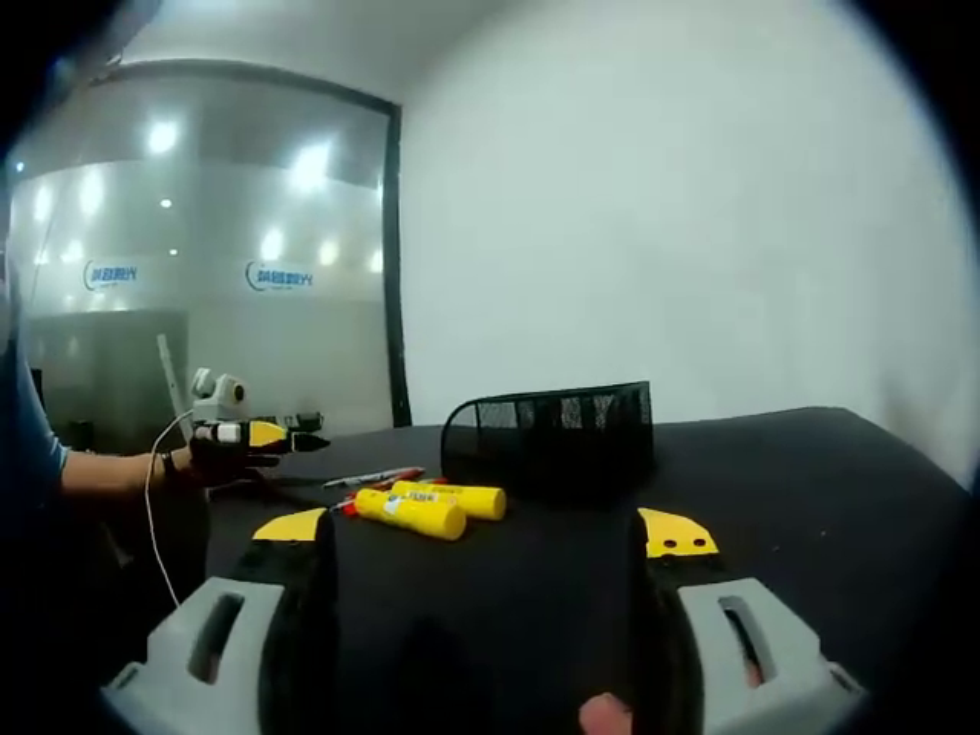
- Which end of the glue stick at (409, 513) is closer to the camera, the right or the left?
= right
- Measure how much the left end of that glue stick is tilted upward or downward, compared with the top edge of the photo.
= up by 14 degrees
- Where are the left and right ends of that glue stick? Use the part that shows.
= (355, 498) and (465, 525)
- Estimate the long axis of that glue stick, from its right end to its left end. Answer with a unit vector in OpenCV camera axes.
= x=-0.86, y=0.11, z=0.50
